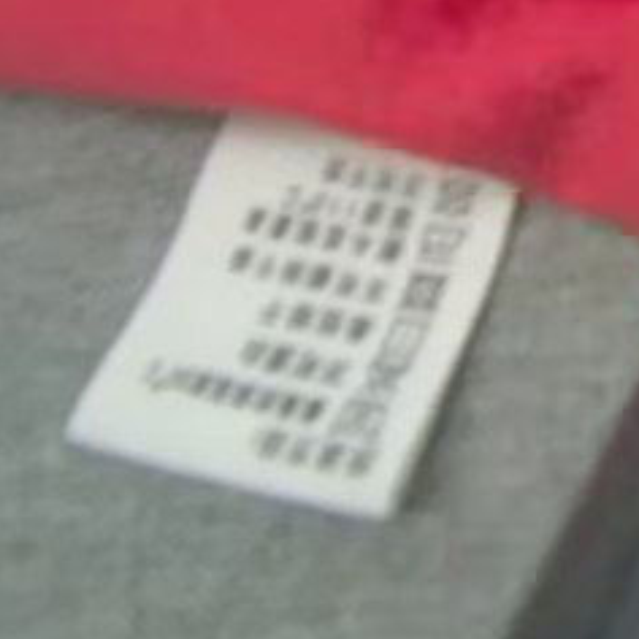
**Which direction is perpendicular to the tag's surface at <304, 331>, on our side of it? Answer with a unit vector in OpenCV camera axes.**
x=-0.56, y=-0.24, z=-0.79

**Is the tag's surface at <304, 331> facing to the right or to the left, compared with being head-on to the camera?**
Left.

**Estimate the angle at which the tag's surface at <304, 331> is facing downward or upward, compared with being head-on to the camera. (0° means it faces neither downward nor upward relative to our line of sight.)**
Up by 16 degrees.

